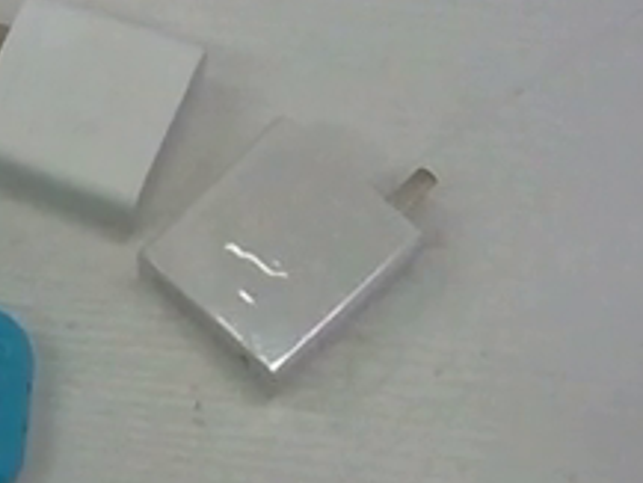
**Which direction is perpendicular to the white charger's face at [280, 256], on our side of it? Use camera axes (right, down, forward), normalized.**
[0.14, -0.26, -0.96]

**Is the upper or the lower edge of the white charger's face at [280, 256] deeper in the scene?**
the upper edge

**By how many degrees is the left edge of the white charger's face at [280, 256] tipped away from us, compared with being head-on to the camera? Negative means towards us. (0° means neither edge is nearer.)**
-6

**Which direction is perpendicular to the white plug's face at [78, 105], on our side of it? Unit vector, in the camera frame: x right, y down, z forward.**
[0.11, -0.24, -0.96]

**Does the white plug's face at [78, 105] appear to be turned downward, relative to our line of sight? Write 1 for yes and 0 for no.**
0

